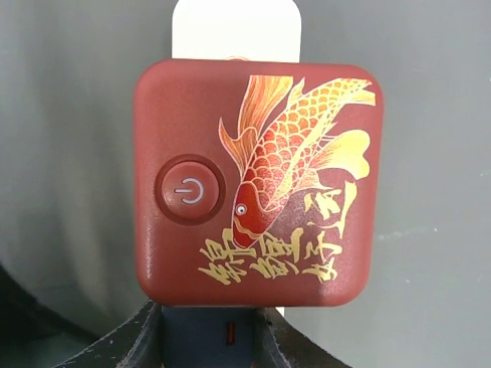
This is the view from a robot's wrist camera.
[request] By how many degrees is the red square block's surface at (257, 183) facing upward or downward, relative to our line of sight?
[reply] 1 degree down
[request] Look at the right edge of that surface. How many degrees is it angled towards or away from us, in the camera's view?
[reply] 6 degrees away
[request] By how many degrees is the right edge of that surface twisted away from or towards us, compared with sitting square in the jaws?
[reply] 0 degrees
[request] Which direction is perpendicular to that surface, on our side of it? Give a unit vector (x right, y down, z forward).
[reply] [0.08, 0.01, -1.00]
